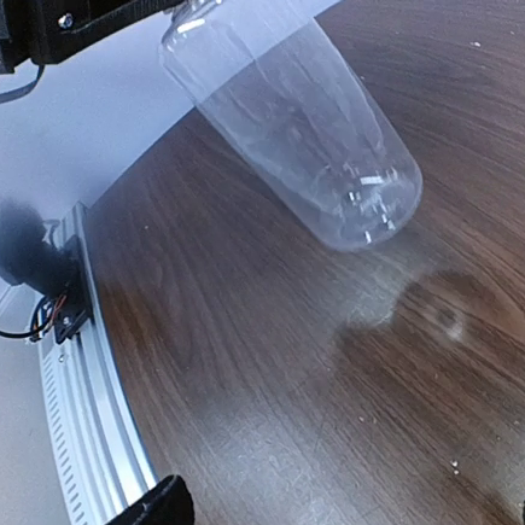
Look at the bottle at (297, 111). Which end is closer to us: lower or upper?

The upper end

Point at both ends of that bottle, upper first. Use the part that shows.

(189, 0) and (399, 228)

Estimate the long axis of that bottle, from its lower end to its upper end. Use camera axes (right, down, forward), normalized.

(-0.71, -0.59, -0.39)

